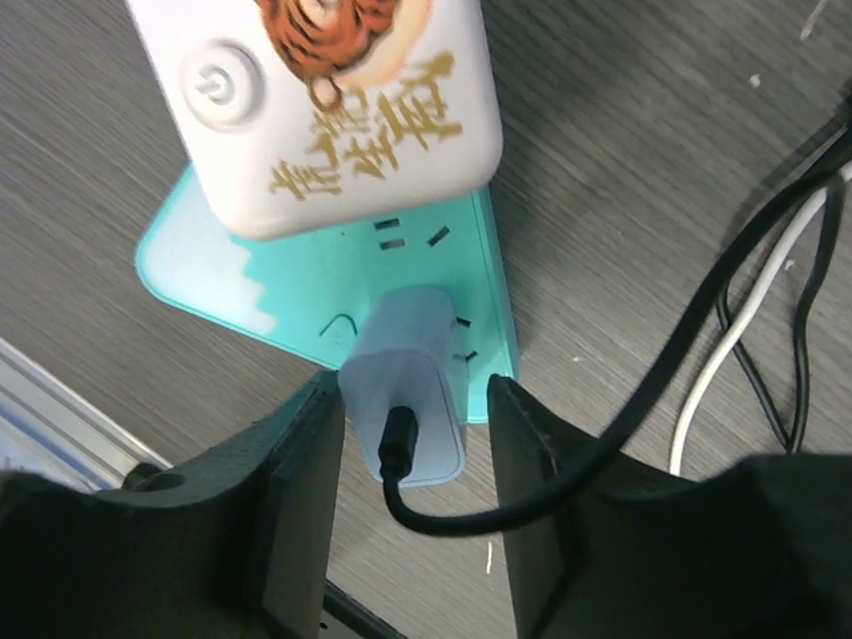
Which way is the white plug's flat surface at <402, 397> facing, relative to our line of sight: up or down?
Down
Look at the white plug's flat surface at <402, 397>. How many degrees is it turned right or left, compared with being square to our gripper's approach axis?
6 degrees left
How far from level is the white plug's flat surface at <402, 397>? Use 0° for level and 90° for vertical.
14 degrees
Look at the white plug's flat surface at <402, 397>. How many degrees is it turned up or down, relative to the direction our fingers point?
28 degrees up
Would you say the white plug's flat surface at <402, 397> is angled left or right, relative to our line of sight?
Left
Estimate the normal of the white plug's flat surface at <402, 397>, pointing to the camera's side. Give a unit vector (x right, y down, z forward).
x=-0.09, y=0.38, z=-0.92
